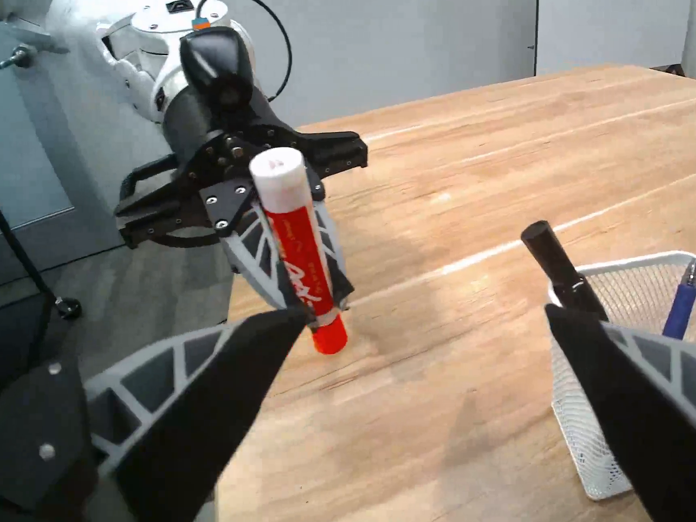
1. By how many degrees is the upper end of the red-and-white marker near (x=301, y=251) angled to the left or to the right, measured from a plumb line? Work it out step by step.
Ends: upper (x=268, y=149); lower (x=336, y=352)
Axis, lower to upper (right, down, forward): x=-0.17, y=-0.70, z=-0.70
Up: x=-0.19, y=-0.76, z=-0.62
Result: 0 deg
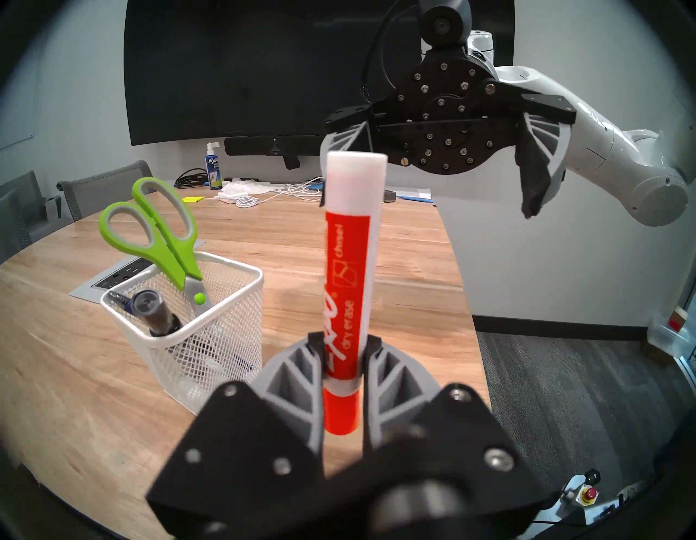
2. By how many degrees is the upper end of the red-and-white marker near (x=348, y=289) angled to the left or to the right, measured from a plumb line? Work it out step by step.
Ends: upper (x=357, y=152); lower (x=338, y=434)
Axis, lower to upper (right, down, forward): x=0.06, y=-0.92, z=-0.38
Up: x=0.03, y=-0.88, z=-0.47
Result: 2 deg to the right
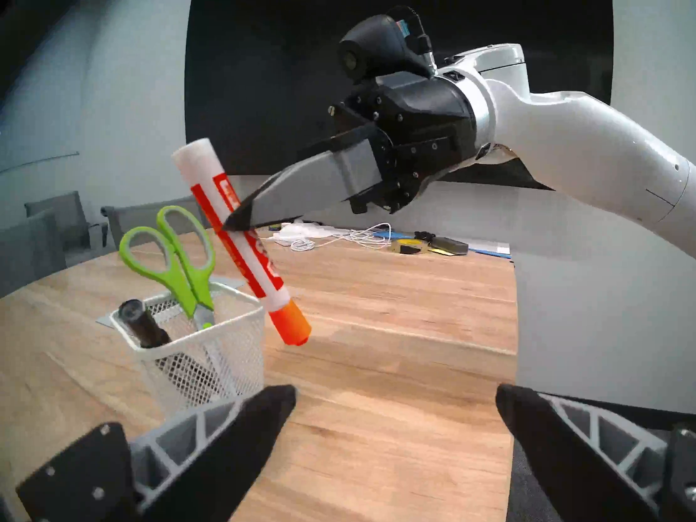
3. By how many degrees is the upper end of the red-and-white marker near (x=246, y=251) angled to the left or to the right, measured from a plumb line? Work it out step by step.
Ends: upper (x=185, y=145); lower (x=305, y=342)
Axis, lower to upper (right, down, forward): x=-0.38, y=-0.85, z=-0.36
Up: x=0.00, y=-0.97, z=-0.26
Result: 24 deg to the left
